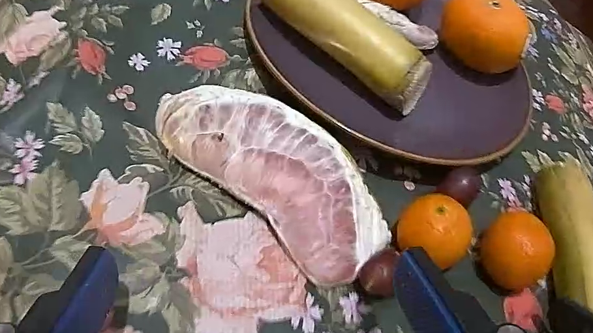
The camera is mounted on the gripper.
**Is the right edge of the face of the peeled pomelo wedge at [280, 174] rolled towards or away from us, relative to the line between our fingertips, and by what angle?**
0°.

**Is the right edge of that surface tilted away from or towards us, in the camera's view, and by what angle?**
4° away.

